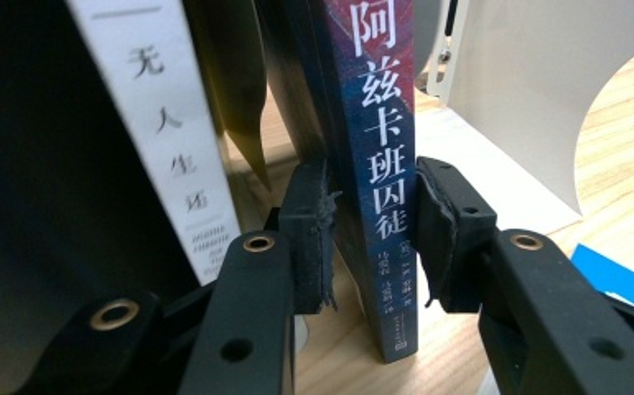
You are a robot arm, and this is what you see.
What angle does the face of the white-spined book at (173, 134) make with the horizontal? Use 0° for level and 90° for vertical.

89°

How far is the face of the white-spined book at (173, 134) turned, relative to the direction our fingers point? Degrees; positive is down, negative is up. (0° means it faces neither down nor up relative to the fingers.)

27

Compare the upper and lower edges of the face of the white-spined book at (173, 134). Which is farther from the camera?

The lower edge

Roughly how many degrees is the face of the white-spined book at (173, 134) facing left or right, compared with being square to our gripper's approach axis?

33° right

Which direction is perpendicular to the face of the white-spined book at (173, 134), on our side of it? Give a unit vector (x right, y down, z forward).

x=0.45, y=0.61, z=-0.65

